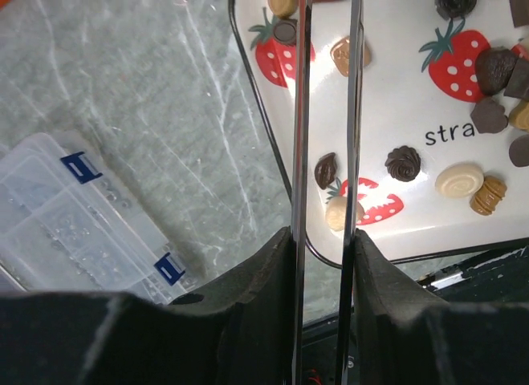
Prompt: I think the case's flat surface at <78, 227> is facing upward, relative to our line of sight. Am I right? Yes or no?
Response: no

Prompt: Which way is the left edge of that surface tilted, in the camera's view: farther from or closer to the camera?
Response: farther

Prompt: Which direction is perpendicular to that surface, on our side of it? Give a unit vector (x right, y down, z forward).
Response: (-0.37, 0.41, -0.83)

